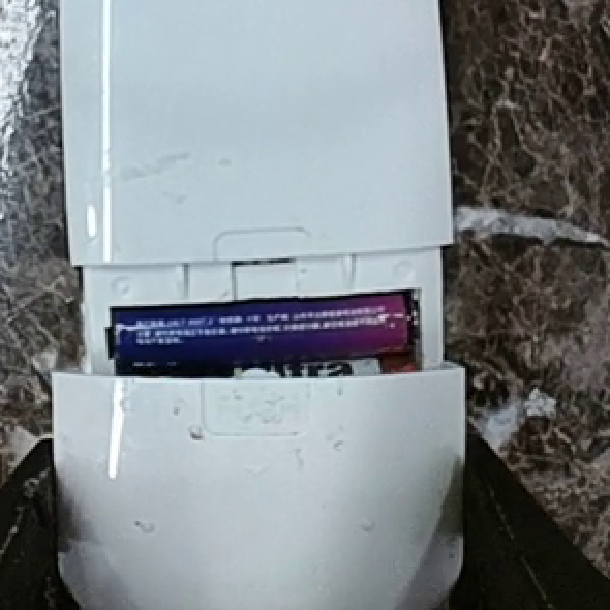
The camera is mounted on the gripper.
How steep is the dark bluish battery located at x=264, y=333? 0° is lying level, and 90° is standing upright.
0 degrees
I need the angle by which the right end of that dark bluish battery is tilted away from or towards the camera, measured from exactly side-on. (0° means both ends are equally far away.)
2 degrees away
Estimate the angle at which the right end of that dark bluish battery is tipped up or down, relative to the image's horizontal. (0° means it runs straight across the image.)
3 degrees up
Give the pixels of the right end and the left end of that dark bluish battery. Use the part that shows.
x=415, y=321 and x=112, y=339
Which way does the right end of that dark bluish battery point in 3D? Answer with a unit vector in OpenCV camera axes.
(0.99, -0.07, 0.09)
